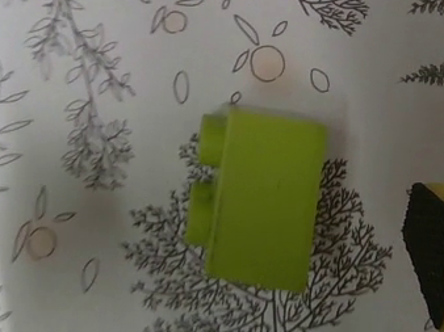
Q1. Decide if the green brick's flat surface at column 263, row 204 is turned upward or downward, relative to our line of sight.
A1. Down

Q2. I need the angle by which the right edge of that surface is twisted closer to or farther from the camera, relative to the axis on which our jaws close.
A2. Closer by 3 degrees

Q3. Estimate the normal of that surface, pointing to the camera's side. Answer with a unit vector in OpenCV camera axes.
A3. [0.01, 0.16, -0.99]

